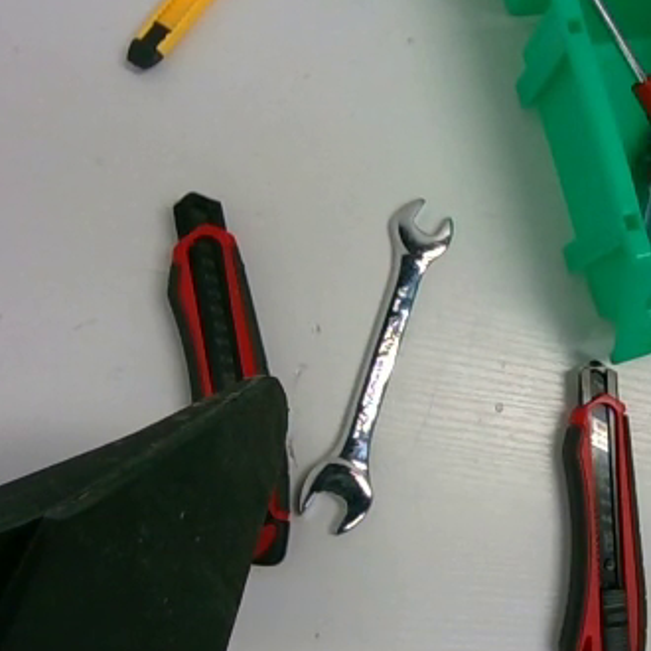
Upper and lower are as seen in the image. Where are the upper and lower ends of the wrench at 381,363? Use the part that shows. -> 433,203 and 327,531
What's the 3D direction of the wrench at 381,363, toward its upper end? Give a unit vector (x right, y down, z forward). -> x=0.31, y=-0.94, z=0.14
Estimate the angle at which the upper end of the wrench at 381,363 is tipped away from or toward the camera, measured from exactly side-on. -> 7 deg away
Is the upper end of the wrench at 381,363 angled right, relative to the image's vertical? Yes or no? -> yes
